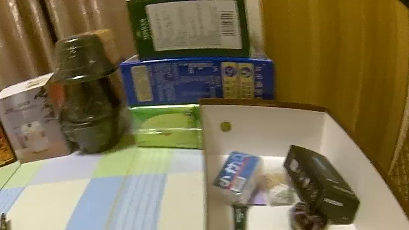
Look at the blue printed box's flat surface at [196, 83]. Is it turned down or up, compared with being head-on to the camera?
Down
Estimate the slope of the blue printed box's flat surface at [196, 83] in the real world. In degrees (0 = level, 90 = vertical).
90 degrees
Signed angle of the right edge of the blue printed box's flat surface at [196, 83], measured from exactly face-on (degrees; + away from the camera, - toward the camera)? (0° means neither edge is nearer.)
-5
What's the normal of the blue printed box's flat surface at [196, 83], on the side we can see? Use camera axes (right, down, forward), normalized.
[-0.07, 0.36, -0.93]
